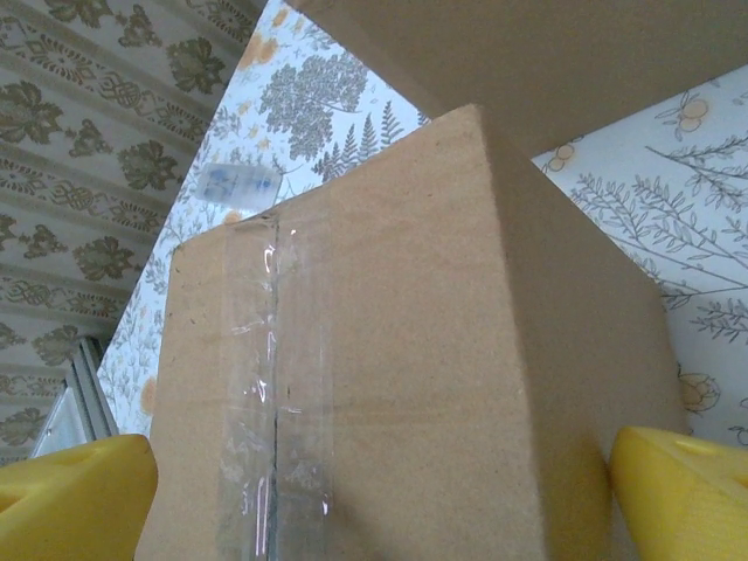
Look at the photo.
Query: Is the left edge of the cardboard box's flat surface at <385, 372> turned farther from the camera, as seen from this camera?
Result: yep
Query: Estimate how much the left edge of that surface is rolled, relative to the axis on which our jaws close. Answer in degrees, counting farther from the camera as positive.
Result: 38
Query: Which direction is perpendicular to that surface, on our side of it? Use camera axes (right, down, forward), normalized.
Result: [-0.62, -0.23, -0.75]
